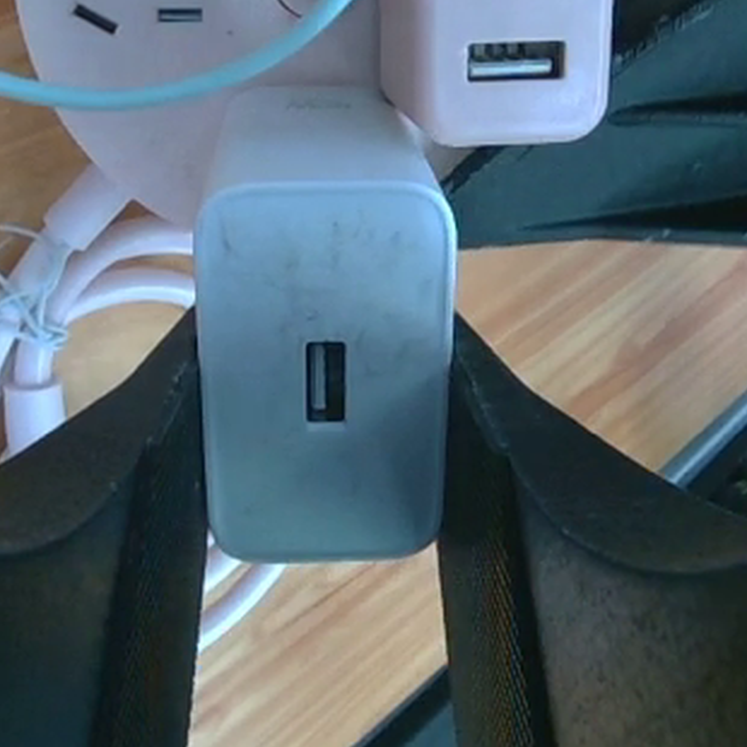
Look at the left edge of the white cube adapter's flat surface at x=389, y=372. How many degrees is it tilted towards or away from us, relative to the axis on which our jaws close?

1 degree towards

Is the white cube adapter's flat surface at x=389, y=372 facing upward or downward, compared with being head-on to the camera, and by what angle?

27 degrees down

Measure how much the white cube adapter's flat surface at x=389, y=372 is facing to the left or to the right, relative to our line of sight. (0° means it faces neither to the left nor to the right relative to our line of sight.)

4 degrees right

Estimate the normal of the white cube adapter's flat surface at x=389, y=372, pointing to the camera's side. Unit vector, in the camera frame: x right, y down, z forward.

(0.05, 0.45, -0.89)

